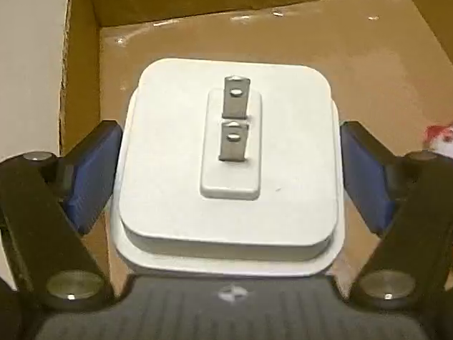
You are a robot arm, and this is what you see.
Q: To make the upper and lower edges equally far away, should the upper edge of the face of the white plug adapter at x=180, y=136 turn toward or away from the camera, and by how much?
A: turn it 35° toward the camera
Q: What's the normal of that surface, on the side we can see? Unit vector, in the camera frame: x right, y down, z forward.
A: (0.00, -0.52, -0.86)
